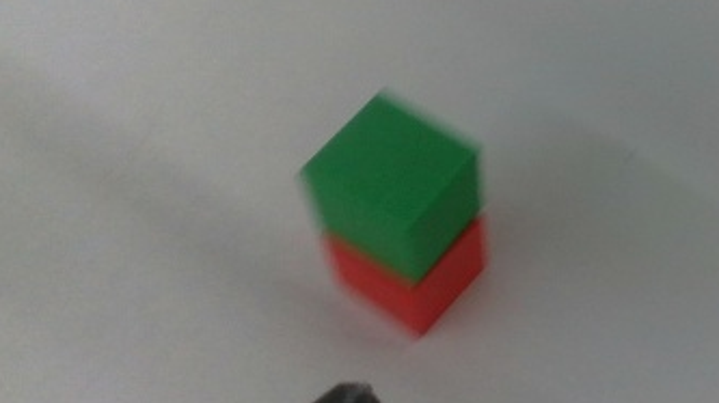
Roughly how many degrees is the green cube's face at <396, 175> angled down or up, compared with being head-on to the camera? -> 26° up.
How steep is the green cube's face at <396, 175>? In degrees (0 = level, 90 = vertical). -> 6°.
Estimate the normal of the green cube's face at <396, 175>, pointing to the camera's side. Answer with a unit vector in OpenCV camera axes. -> [-0.09, -0.42, -0.90]
